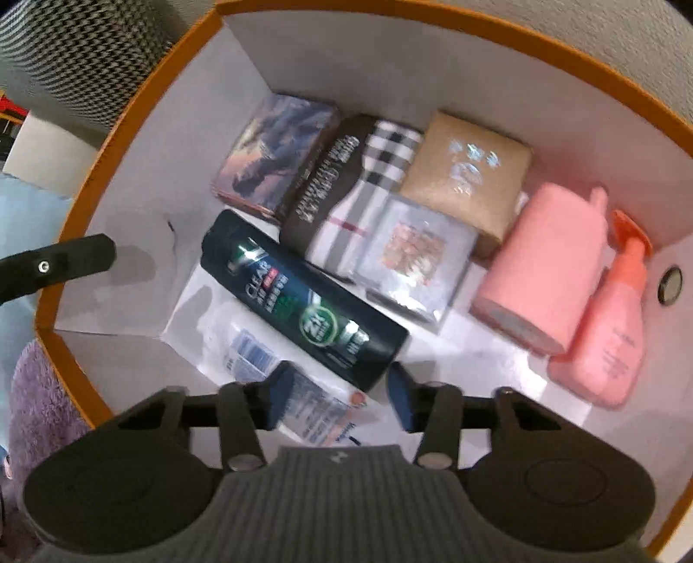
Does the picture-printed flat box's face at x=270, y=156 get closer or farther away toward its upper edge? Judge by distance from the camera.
Farther away
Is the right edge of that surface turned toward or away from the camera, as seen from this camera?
Toward
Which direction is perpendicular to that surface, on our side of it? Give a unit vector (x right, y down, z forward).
x=-0.20, y=-0.16, z=-0.97
